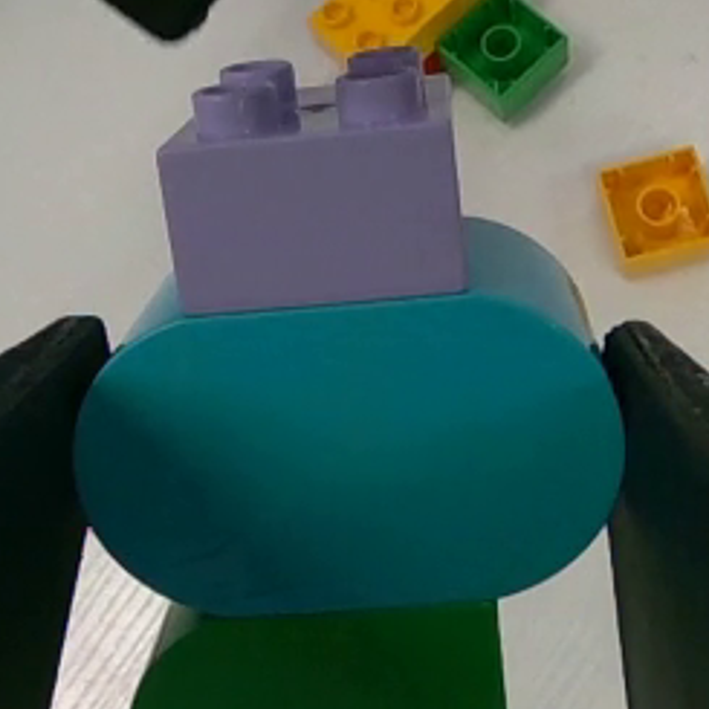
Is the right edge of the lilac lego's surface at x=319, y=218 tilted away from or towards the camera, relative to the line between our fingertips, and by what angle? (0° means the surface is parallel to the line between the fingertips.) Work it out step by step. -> Normal (right, down, forward): (-0.08, 0.38, -0.92)
Line between the fingertips: (1.00, 0.01, -0.03)
Result: 3° towards.
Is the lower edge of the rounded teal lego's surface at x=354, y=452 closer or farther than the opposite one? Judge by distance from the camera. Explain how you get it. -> Normal (right, down, forward): (-0.06, 0.37, -0.93)
Result: Farther.
